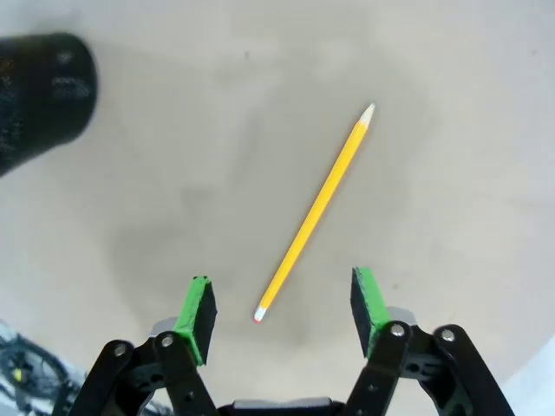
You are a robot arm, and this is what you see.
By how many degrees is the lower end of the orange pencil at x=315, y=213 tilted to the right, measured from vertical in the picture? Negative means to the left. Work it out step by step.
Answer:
Ends: lower x=254, y=321; upper x=373, y=104
Result: -29
